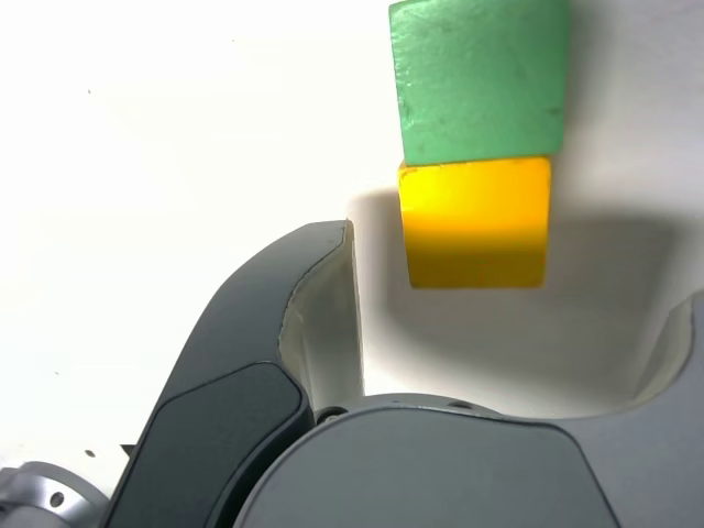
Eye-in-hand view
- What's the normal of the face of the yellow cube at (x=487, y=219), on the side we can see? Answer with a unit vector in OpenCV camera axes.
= [-0.25, 0.41, -0.88]
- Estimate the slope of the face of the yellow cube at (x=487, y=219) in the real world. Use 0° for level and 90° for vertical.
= 5°
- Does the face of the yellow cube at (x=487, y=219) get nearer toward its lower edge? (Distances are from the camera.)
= no
